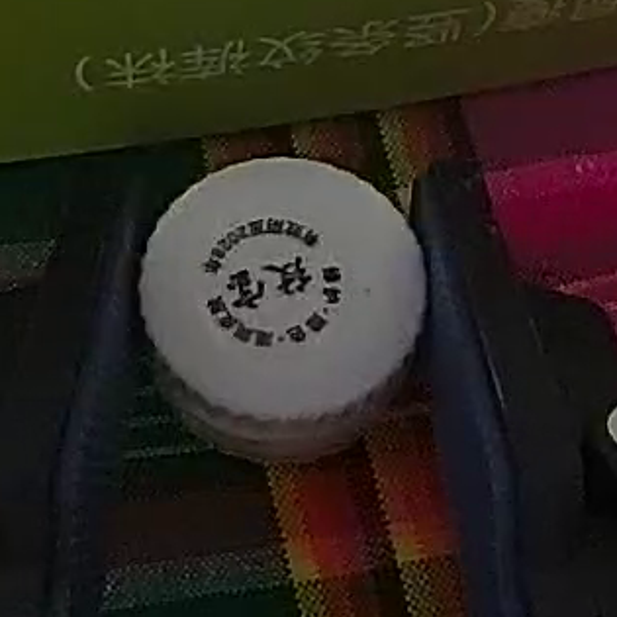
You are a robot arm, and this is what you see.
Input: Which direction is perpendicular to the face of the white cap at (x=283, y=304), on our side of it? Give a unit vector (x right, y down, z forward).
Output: (0.04, -0.27, -0.96)
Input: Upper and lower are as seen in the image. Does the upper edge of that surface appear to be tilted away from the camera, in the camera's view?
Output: yes
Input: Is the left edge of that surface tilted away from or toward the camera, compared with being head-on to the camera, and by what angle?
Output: toward the camera by 1°
